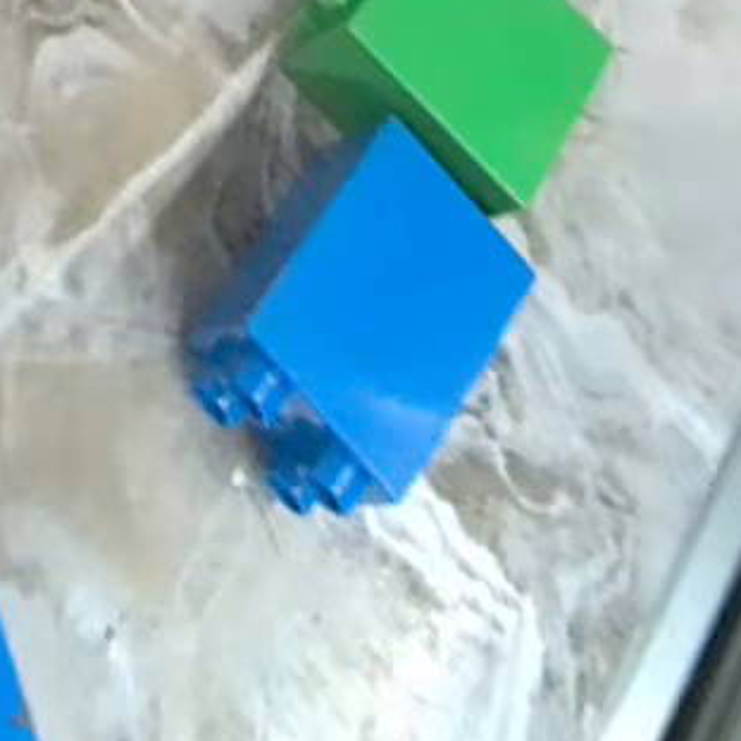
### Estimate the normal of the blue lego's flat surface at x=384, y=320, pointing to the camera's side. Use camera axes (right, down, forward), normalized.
x=0.40, y=-0.05, z=-0.91

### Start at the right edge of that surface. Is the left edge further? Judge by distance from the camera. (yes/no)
No

